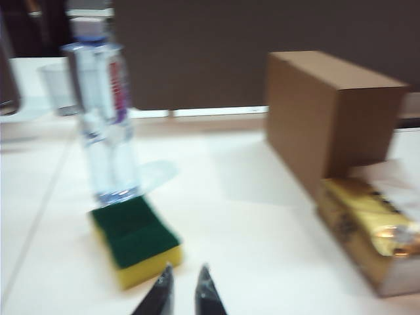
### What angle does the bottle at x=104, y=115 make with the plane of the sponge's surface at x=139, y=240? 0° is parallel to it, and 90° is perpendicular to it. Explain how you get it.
Ends: upper x=89, y=17; lower x=118, y=202
Axis, lower to upper (right, down, forward): (0.03, -0.86, -0.51)
Other normal: (0.04, -0.88, -0.47)
Result: 88°

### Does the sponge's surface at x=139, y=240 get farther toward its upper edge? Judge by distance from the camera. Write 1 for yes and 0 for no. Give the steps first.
Normal (right, down, forward): (0.04, -0.88, -0.47)
Result: 1

